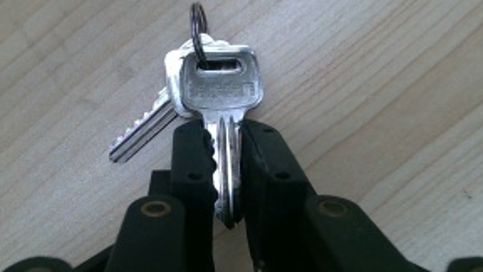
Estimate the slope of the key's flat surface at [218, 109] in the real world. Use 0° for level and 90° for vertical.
4 degrees.
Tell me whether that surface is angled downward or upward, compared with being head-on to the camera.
Up.
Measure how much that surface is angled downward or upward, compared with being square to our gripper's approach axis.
26 degrees up.
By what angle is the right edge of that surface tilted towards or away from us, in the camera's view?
2 degrees away.
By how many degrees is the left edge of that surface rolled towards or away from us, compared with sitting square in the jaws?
3 degrees away.
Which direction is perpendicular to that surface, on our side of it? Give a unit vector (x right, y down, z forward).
[0.09, -0.13, -0.99]
